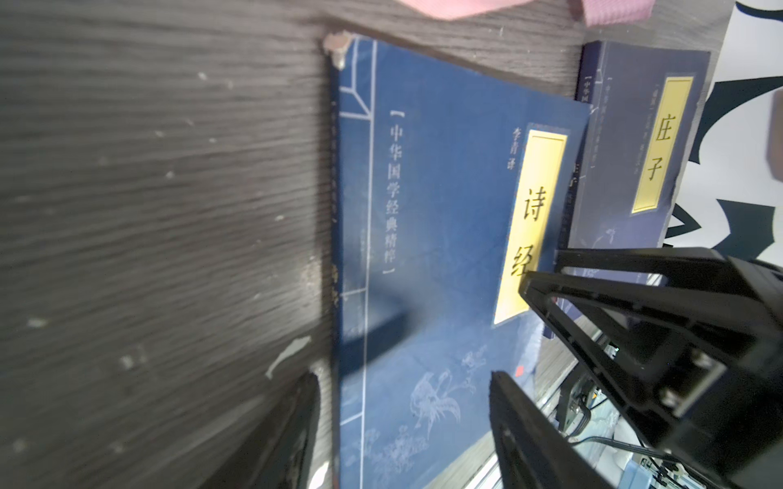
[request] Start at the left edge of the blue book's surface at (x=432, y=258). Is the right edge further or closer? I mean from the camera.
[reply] further
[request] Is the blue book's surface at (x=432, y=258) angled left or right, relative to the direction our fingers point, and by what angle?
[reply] 35 degrees right
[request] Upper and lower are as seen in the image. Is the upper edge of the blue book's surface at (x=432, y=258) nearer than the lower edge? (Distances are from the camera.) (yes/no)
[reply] yes
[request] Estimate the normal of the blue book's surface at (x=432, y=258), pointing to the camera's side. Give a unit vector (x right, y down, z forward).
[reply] (0.56, 0.29, -0.78)
